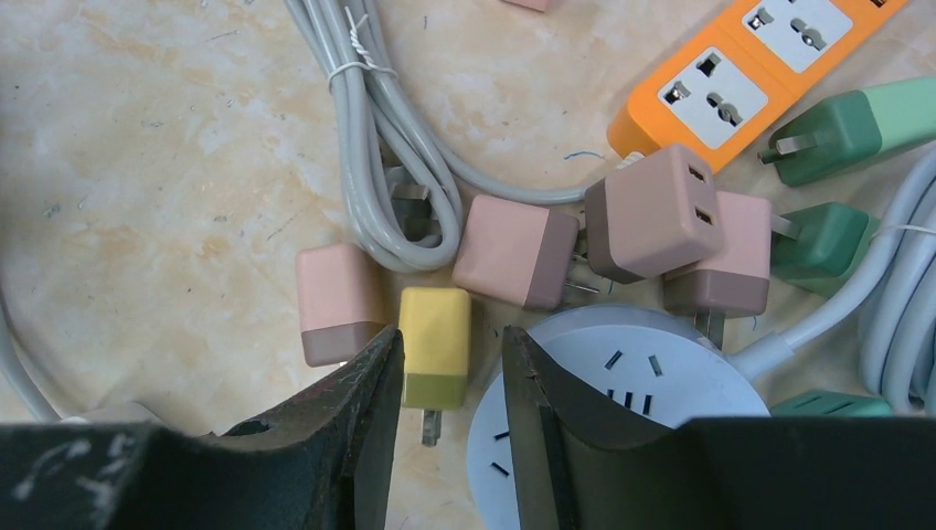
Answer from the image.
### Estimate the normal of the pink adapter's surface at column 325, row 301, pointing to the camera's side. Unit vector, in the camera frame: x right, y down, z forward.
x=-0.12, y=-0.17, z=-0.98

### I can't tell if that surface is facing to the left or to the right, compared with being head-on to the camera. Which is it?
Left

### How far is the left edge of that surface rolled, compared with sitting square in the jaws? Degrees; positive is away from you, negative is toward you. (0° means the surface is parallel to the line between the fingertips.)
7

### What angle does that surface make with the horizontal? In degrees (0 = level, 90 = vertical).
5 deg

